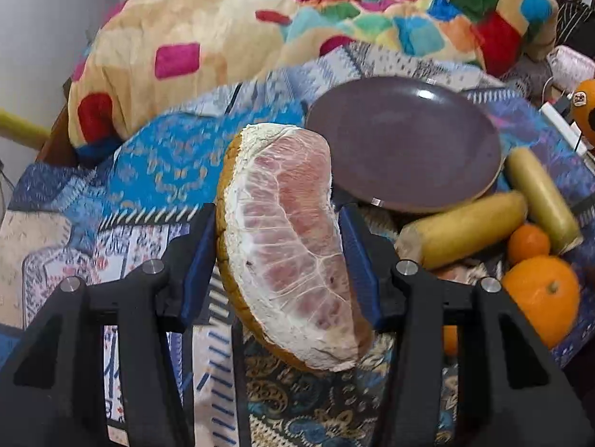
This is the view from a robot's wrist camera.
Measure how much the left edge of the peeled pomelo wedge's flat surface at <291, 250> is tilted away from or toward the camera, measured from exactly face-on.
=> 24 deg toward.
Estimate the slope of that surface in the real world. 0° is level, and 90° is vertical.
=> 29 deg.
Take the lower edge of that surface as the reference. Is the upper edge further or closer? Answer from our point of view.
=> Further.
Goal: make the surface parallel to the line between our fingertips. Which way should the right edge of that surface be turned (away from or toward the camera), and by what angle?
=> Turn it 20 deg toward the camera.
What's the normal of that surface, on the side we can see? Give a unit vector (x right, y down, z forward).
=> (0.39, -0.41, -0.82)
